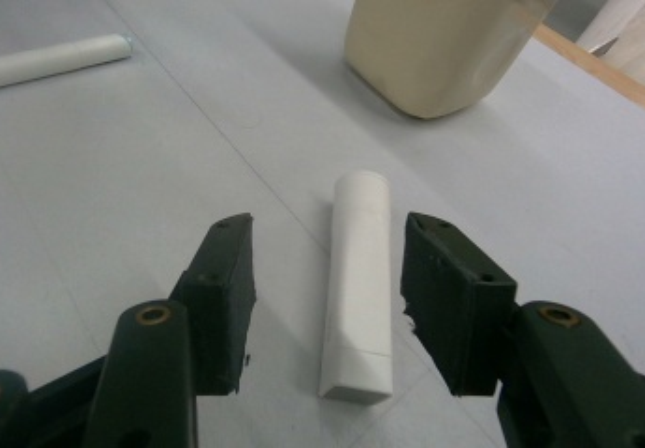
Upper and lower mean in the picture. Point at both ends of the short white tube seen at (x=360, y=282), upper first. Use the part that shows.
(x=365, y=170) and (x=355, y=402)
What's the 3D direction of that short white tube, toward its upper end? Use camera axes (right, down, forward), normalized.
x=0.09, y=-0.81, z=0.58
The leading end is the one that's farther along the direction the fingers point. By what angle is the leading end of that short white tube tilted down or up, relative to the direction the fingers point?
up by 37°
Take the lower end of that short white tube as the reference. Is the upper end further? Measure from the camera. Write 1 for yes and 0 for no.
1
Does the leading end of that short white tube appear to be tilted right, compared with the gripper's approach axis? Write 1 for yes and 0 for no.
1
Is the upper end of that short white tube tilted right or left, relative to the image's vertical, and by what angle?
right by 2°
